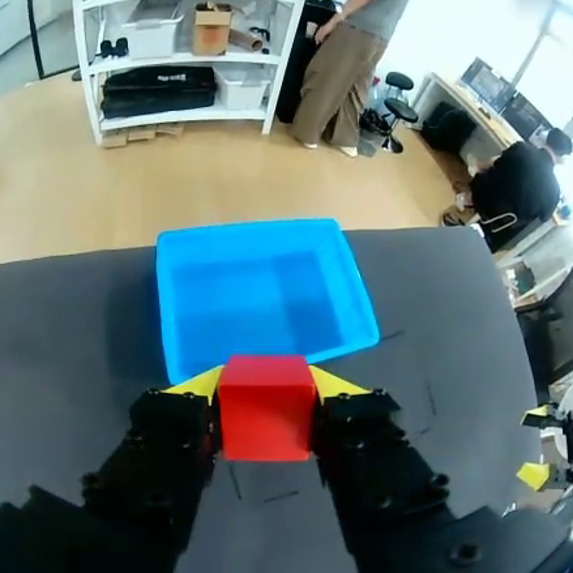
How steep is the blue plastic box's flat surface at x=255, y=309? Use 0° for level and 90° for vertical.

2 deg.

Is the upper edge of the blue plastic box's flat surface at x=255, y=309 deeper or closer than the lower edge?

Deeper.

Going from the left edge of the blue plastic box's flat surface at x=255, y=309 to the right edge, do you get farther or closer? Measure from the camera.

Farther.

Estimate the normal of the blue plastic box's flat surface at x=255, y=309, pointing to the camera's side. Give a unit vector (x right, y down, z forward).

(0.27, -0.38, -0.89)

